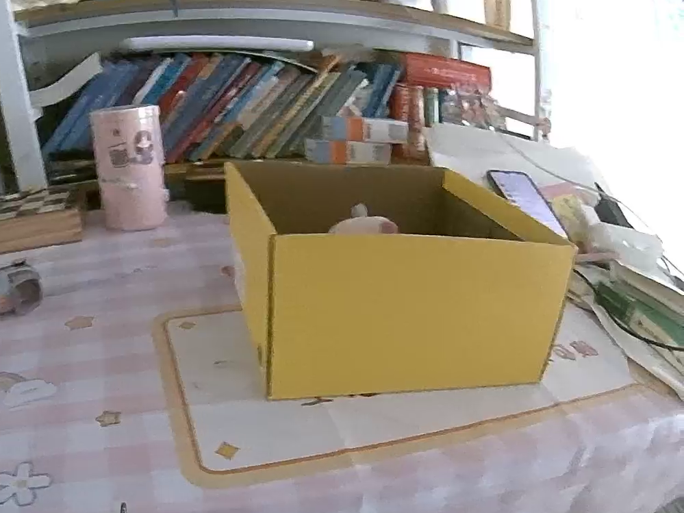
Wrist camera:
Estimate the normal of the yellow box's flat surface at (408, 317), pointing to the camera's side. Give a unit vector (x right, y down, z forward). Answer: (0.30, 0.39, -0.87)
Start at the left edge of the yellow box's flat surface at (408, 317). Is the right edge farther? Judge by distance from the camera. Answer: Yep.
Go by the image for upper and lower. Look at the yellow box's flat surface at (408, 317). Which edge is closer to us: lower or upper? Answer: The upper edge.
